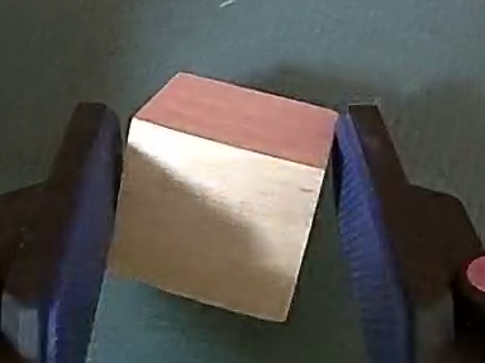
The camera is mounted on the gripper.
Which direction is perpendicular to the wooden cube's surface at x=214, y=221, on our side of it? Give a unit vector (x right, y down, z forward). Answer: x=-0.19, y=0.49, z=-0.85
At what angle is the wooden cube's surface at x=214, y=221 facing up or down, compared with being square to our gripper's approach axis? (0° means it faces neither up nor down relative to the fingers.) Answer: 4° up
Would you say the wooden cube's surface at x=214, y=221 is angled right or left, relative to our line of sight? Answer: left
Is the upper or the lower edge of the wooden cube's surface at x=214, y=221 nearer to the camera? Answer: the upper edge
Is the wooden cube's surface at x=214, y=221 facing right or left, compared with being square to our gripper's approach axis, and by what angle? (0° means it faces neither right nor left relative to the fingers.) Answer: 12° left
